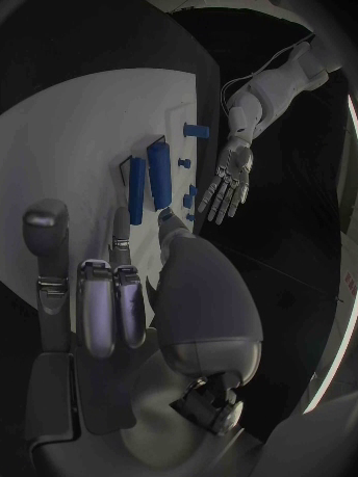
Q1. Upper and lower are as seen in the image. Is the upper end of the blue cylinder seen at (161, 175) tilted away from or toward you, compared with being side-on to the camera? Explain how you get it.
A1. Ends: upper (158, 142); lower (163, 208)
Axis, lower to upper (right, down, forward): [0.01, -0.73, -0.69]
Result: Toward.

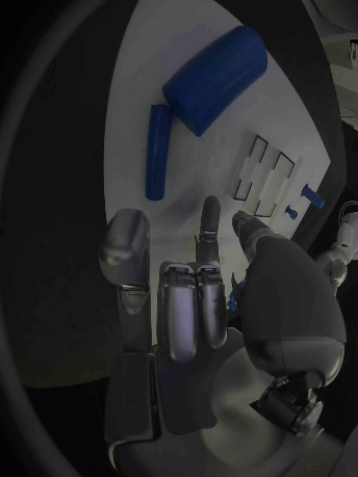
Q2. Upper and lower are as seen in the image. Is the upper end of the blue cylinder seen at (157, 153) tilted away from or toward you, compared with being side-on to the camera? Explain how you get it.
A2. Ends: upper (162, 105); lower (154, 200)
Axis, lower to upper (right, down, forward): [0.07, -0.78, -0.62]
Result: Toward.

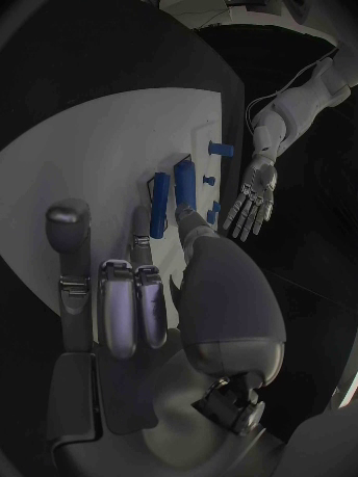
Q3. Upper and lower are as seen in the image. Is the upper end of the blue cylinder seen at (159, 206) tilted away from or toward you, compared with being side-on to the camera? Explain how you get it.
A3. Ends: upper (163, 173); lower (155, 238)
Axis, lower to upper (right, down, forward): [0.19, -0.89, -0.42]
Result: Toward.

